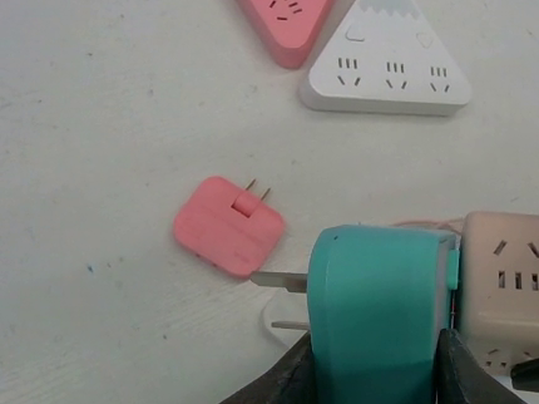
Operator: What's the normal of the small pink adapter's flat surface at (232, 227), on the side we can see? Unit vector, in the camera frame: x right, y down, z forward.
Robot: [0.16, -0.33, -0.93]
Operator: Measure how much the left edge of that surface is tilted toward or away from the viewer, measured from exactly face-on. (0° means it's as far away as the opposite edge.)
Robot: 5° toward
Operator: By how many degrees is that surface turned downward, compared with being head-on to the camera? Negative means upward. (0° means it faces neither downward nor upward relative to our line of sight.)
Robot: -16
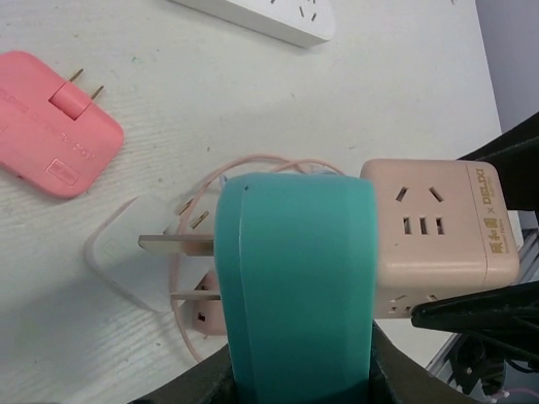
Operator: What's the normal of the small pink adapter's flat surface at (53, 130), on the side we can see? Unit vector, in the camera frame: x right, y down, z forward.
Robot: [0.60, -0.11, -0.80]
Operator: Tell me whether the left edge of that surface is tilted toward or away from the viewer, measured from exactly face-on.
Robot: toward
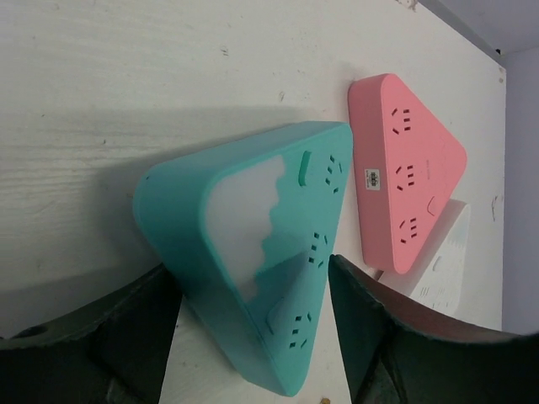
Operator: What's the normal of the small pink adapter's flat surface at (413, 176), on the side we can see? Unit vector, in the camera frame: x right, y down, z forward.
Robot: [0.55, 0.08, -0.83]
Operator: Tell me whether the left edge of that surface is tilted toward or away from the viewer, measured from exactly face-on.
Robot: toward
